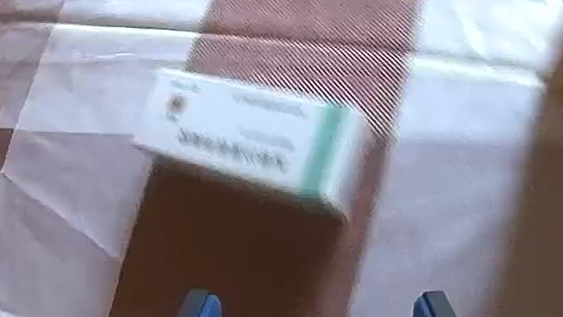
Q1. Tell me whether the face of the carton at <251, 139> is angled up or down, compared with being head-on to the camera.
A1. up

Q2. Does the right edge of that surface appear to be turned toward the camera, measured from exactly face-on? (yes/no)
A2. yes

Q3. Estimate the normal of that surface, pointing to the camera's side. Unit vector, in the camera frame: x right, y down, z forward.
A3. [-0.29, -0.27, -0.92]

